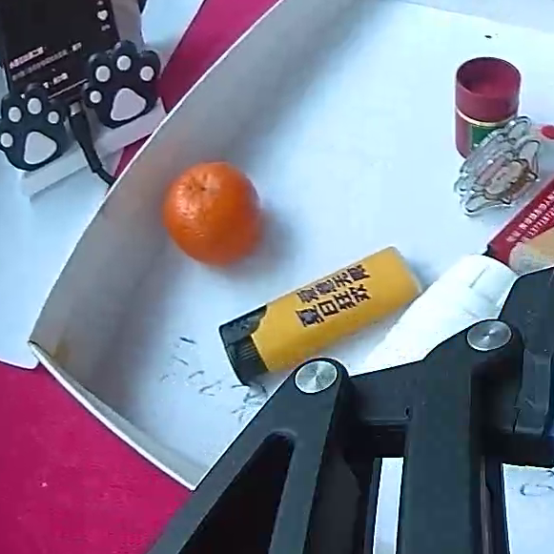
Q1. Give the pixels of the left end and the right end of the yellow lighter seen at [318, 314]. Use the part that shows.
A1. [228, 360] and [410, 266]

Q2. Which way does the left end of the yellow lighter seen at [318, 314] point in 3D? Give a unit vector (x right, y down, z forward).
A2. (-0.90, 0.43, -0.02)

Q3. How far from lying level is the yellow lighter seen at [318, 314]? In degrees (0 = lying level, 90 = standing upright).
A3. 1 degree

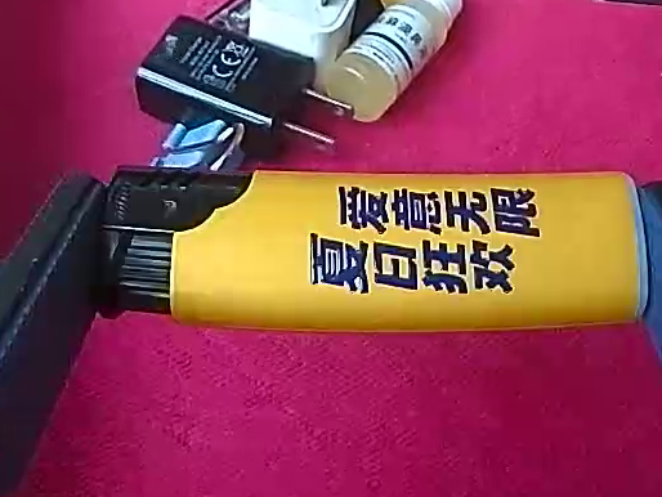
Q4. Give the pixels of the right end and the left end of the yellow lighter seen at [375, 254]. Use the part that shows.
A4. [647, 249] and [104, 239]

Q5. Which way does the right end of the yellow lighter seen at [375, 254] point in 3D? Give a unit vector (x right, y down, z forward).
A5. (1.00, 0.03, -0.05)

